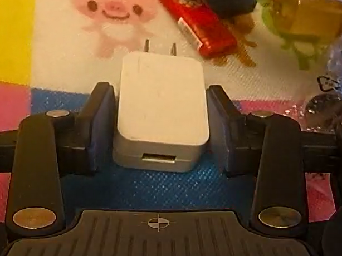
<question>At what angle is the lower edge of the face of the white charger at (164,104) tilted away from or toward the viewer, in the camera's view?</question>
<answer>Toward the viewer by 38°.</answer>
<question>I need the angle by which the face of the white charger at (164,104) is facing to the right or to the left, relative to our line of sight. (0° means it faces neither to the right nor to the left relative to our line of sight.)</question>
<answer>To the right by 10°.</answer>
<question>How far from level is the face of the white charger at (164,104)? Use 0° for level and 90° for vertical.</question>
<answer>8°.</answer>
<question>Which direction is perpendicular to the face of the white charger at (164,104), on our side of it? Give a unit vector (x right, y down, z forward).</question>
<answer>[0.15, -0.57, -0.81]</answer>
